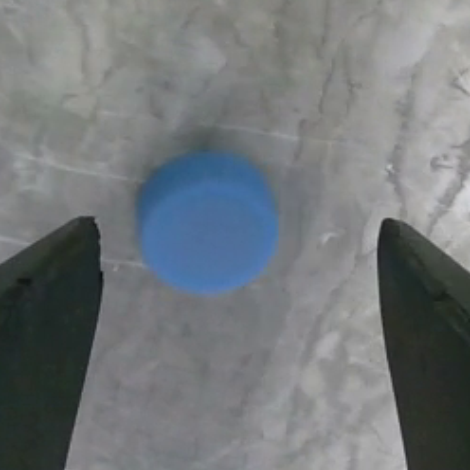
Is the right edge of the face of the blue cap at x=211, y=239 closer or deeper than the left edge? Deeper
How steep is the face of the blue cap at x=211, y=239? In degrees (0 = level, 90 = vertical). 3°
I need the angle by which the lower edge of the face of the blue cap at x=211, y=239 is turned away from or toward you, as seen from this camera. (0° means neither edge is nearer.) Away by 32°
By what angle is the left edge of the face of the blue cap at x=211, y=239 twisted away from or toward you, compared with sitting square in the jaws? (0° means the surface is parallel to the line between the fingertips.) Toward by 11°
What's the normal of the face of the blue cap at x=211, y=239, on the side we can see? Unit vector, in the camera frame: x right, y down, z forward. x=0.15, y=0.52, z=-0.84
